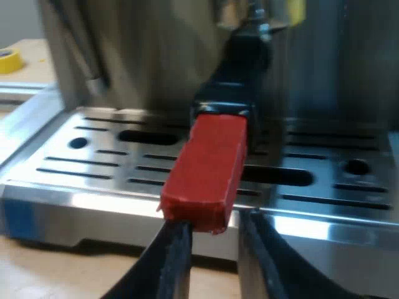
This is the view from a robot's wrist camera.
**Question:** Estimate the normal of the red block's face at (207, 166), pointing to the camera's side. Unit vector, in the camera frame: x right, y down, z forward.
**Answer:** (-0.08, -0.78, -0.62)

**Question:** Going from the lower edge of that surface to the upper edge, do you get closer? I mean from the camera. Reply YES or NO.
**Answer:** NO

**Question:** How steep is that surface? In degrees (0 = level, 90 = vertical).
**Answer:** 4°

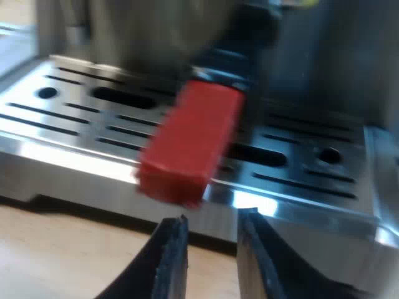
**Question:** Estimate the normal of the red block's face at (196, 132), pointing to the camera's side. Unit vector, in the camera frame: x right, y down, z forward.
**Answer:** (0.08, -0.74, -0.67)

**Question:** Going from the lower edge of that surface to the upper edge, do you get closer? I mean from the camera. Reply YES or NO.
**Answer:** NO

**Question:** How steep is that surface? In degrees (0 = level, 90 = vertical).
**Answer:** 3°

